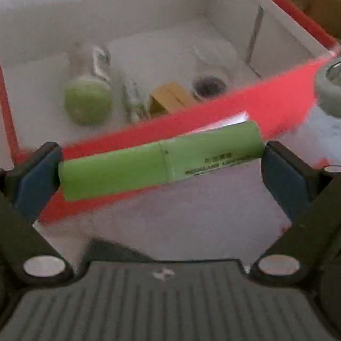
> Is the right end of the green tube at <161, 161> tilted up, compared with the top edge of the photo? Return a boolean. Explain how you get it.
Ends: right <261, 134>; left <60, 184>
Result: true
